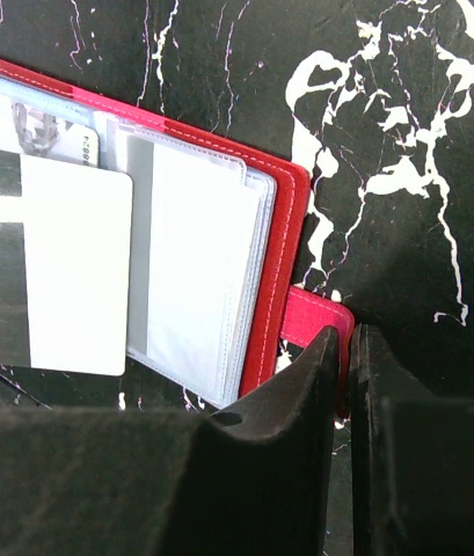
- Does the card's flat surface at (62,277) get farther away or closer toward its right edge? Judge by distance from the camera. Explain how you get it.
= Normal (right, down, forward): x=-0.09, y=0.37, z=-0.93
Result: Closer.
